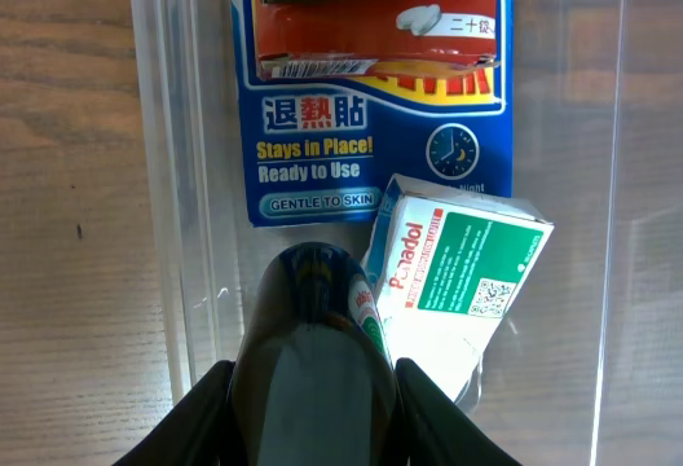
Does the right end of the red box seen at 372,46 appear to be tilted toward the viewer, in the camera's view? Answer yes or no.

no

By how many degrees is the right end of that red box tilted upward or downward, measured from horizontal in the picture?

0°

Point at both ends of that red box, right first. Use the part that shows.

498,47 and 255,47

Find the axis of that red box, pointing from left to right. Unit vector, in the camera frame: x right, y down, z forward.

x=0.98, y=-0.04, z=0.17

